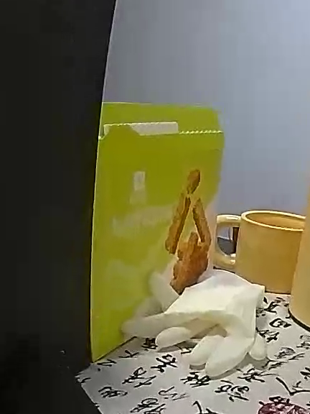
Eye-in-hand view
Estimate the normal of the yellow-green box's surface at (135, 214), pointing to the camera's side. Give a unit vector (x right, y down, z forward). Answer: [0.84, 0.12, -0.52]
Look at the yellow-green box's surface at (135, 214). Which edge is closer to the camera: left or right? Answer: the left edge
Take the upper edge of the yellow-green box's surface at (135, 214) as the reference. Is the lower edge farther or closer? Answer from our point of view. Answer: farther
